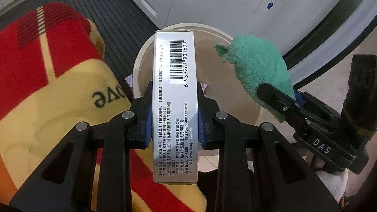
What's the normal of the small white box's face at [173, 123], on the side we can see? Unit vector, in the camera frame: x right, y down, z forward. (0.12, 0.01, -0.99)
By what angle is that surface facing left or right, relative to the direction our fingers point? 1 degree right
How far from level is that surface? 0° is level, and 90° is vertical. 20 degrees
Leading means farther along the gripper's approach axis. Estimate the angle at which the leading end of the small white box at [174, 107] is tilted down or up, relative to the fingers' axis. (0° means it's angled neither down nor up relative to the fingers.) 55 degrees up
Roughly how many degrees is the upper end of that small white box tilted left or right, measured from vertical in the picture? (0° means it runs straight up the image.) 0 degrees
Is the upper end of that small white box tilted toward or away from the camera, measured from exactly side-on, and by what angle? 2 degrees toward the camera
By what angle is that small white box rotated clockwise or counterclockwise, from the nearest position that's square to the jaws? 1 degree counterclockwise
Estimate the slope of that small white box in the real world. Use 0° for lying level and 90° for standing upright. 14 degrees
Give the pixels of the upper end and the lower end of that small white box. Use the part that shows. [174, 30] and [175, 183]
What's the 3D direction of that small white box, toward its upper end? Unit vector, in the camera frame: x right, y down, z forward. (-0.02, -1.00, -0.01)
